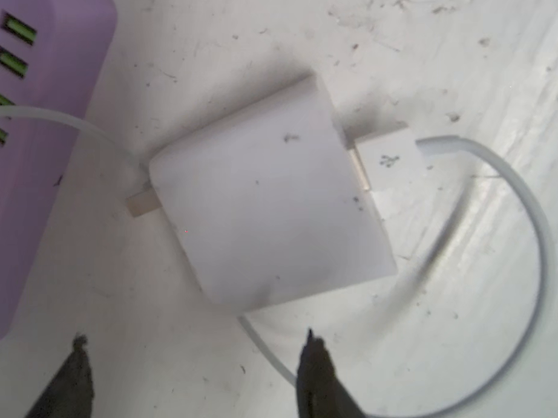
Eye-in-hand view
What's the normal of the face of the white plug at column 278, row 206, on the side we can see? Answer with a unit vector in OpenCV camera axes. x=-0.10, y=0.38, z=-0.92
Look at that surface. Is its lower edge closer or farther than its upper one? Farther
